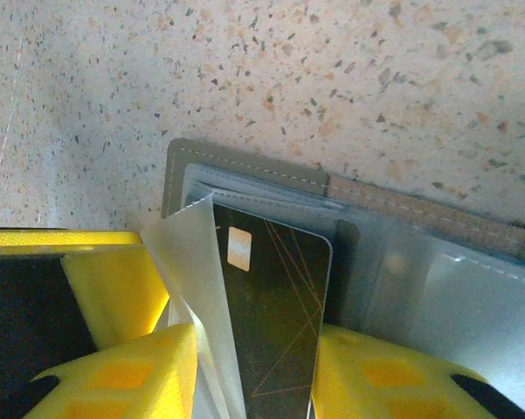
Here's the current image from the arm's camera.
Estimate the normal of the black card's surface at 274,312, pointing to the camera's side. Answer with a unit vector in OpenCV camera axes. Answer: [-0.60, 0.16, -0.78]
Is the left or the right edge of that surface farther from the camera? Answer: Left.
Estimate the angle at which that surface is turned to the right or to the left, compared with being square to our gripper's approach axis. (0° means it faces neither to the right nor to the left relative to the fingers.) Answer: 40° left.
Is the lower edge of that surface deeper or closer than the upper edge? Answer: Deeper.
